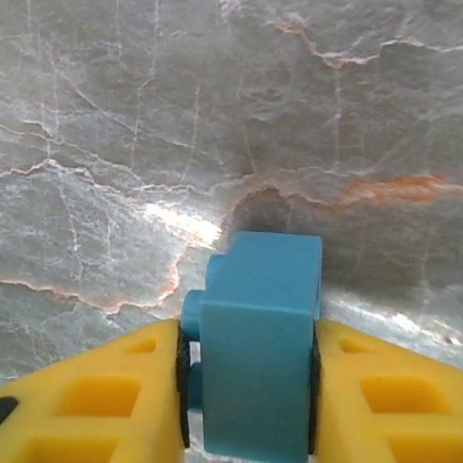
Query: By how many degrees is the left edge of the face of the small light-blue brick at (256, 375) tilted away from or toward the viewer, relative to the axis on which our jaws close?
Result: Away by 11 degrees.
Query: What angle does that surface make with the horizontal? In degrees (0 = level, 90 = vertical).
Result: 4 degrees.
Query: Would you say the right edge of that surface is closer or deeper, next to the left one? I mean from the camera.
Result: Closer.
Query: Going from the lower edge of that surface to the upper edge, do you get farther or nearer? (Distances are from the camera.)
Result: Nearer.
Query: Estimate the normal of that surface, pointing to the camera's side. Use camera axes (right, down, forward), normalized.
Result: x=-0.23, y=0.31, z=-0.92
